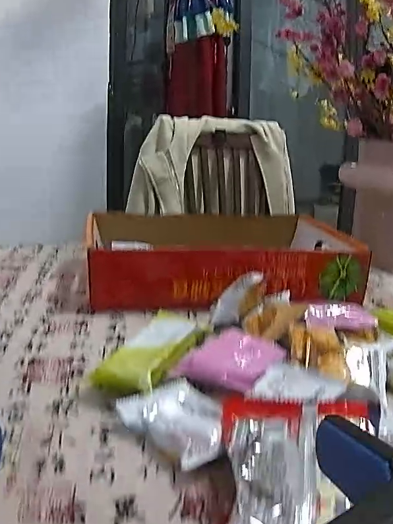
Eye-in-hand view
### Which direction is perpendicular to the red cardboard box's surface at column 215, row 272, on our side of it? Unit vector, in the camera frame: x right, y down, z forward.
[0.19, 0.31, -0.93]

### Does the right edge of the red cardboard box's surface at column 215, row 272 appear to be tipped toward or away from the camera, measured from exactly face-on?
away

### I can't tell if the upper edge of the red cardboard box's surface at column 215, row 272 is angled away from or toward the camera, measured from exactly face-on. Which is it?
toward

